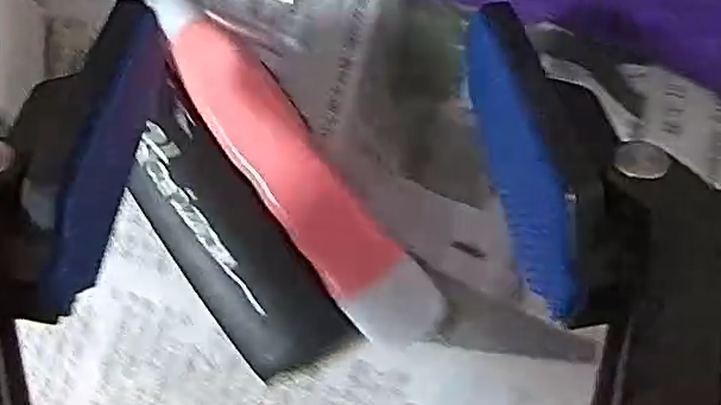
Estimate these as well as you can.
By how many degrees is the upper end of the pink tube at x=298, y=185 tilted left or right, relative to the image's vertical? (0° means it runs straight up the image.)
left by 36 deg
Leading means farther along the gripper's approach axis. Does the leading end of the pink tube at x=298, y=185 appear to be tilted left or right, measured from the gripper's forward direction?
left
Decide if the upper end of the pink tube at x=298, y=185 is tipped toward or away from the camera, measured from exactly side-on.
away
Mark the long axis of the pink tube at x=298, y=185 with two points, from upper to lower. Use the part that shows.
x=185, y=16 and x=421, y=344
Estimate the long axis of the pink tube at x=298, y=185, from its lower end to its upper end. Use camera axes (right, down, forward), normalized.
(-0.58, -0.81, 0.09)
